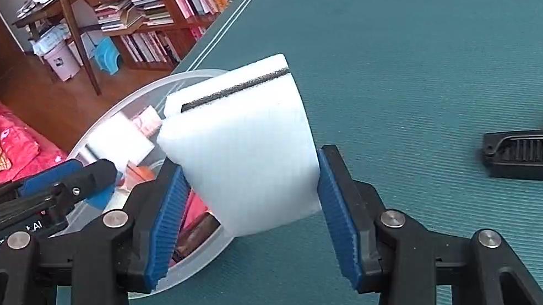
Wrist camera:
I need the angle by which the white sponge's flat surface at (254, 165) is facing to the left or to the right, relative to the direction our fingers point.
3° right
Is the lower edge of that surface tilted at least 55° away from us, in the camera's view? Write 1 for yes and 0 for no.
0
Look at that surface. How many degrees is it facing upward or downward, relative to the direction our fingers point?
10° down
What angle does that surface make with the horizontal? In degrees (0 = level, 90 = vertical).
82°
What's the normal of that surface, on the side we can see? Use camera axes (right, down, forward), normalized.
(0.11, 0.64, -0.76)
